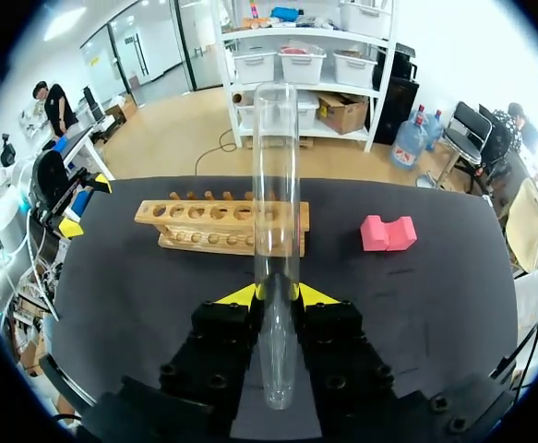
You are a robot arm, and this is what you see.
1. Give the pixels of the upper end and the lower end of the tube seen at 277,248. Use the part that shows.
278,83 and 279,409
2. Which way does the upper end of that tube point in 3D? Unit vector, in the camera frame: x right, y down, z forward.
[0.00, -1.00, 0.03]
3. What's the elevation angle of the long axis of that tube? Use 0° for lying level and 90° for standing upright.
30°
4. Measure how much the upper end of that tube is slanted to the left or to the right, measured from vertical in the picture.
0°
